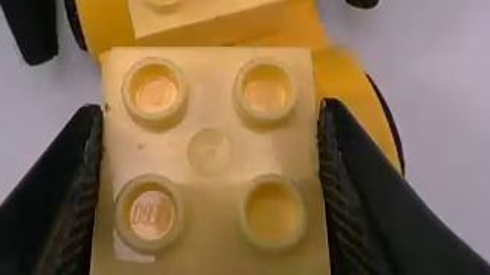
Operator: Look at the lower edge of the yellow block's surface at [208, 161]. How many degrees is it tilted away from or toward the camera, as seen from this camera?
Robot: 9° toward
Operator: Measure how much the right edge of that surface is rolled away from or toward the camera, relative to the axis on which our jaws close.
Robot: 1° away
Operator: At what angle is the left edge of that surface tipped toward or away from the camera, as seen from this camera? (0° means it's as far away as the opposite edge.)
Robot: 0°
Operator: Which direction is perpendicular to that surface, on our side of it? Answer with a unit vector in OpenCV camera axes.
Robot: [0.06, -0.19, -0.98]
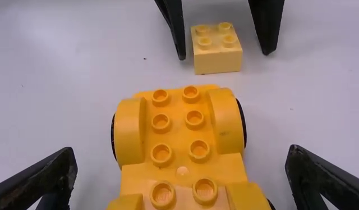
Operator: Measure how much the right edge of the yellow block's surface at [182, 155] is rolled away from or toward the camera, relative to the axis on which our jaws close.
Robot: 3° toward
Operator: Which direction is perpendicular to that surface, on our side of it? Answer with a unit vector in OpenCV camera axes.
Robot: [-0.08, -0.61, -0.79]
